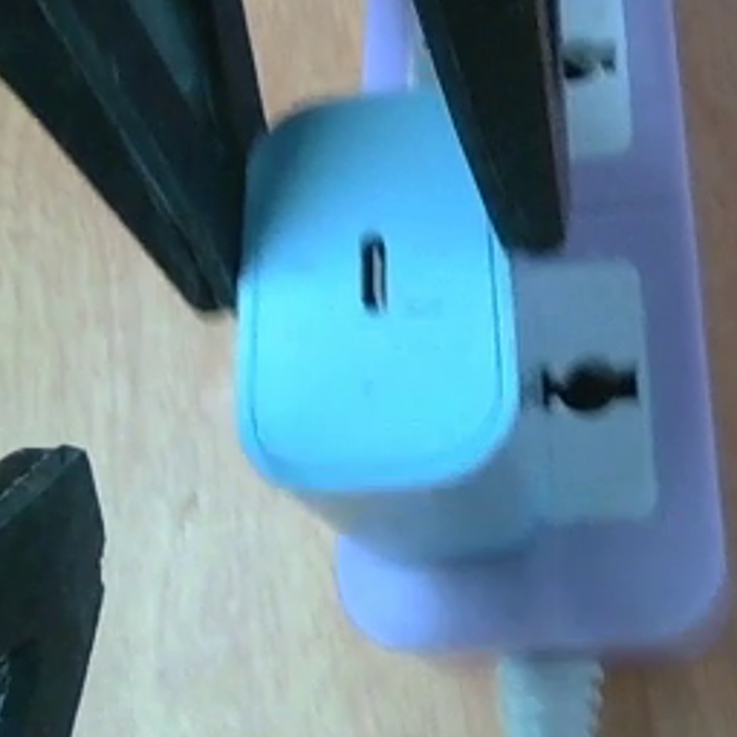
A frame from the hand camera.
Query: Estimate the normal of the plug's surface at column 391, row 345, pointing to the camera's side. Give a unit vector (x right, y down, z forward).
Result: (-0.24, -0.27, -0.93)
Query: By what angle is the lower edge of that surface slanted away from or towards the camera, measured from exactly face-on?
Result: 17 degrees towards
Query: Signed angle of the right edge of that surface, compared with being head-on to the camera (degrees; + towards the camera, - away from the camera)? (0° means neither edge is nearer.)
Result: 13
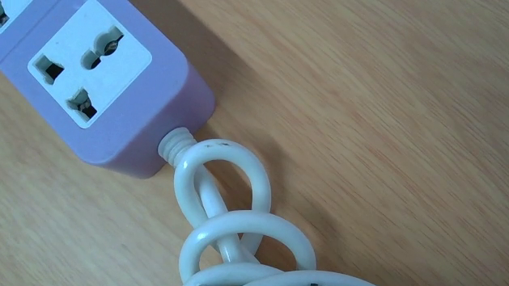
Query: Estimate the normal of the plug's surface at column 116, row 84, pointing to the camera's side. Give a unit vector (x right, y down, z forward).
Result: (-0.13, -0.22, -0.97)
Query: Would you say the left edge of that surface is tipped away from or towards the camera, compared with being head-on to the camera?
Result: Away
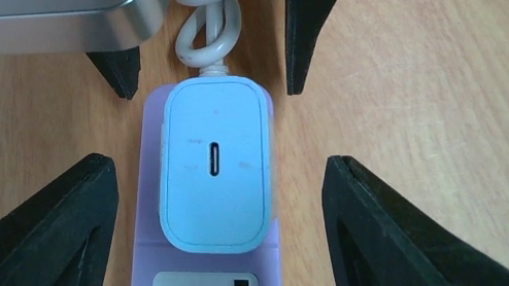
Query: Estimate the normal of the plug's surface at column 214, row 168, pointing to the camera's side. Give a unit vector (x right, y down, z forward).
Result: (-0.08, -0.11, -0.99)
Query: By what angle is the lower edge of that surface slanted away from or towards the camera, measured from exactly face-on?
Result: 3 degrees towards
